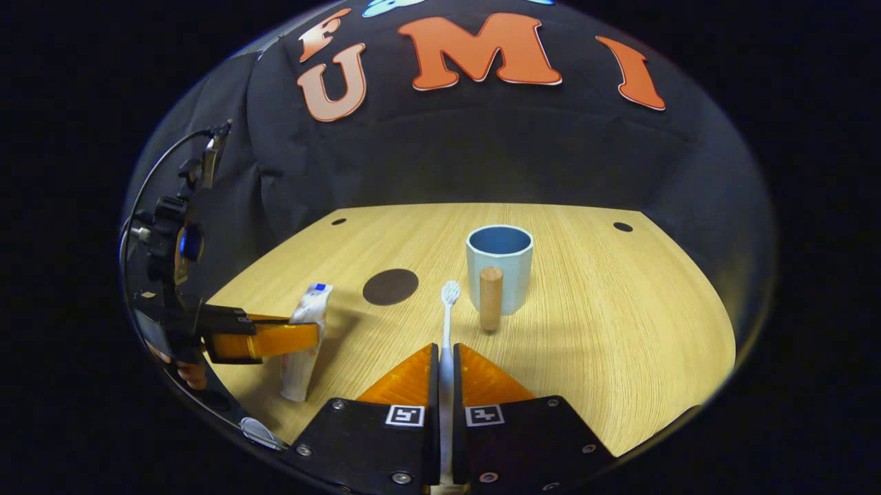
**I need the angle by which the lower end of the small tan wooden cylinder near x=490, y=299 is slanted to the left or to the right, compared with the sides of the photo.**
left by 1°

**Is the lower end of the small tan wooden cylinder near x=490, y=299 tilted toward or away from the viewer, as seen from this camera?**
away

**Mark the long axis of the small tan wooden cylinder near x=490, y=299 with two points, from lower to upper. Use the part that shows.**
x=489, y=331 and x=490, y=267

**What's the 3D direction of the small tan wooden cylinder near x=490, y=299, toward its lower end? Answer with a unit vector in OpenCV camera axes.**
x=0.13, y=0.88, z=0.46

